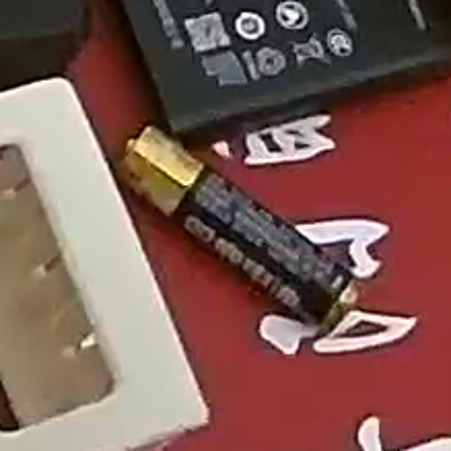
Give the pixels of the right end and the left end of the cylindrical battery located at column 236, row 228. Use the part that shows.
column 346, row 312 and column 125, row 145
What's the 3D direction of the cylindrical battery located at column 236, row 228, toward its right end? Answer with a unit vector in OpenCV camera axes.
[0.80, 0.60, -0.02]
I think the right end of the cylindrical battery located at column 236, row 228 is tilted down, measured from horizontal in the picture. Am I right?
Yep.
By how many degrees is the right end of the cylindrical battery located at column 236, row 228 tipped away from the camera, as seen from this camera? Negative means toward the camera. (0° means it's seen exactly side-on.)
-1
